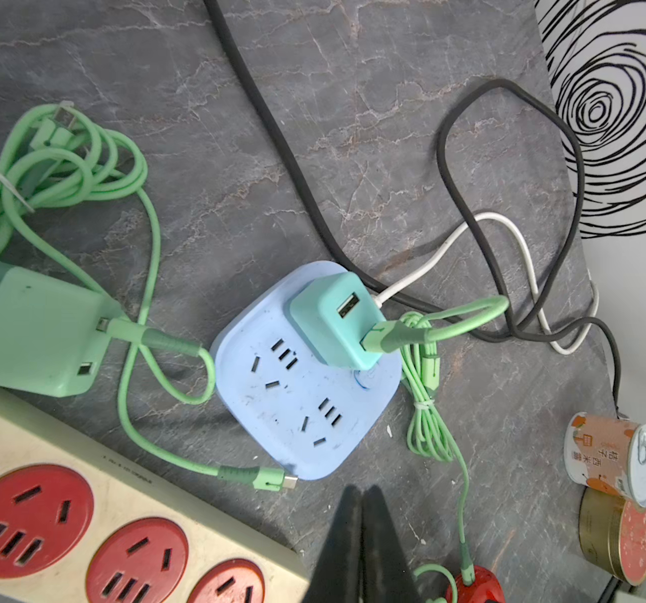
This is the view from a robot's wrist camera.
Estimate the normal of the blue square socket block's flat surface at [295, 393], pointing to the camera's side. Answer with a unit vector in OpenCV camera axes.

x=0.43, y=-0.06, z=-0.90

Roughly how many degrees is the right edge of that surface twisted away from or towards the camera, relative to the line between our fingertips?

away from the camera by 33 degrees

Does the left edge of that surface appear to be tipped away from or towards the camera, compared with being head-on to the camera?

towards the camera

